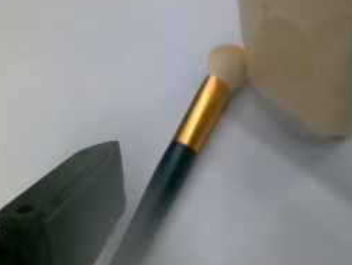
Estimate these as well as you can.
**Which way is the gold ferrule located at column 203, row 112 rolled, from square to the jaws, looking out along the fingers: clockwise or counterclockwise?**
Clockwise.

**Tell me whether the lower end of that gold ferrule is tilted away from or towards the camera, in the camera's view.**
Towards the camera.

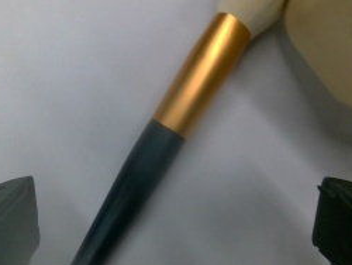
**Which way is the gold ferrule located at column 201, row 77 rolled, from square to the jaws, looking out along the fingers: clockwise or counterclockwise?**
Clockwise.

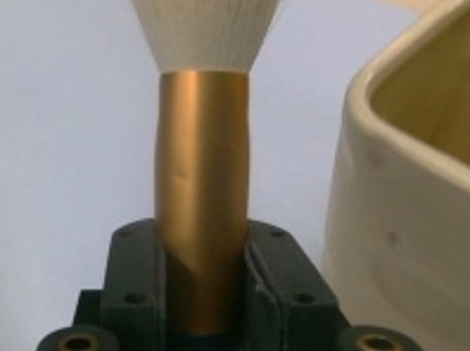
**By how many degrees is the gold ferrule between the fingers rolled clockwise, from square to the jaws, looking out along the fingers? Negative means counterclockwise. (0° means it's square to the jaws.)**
0

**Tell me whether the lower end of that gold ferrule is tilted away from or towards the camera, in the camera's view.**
Away from the camera.

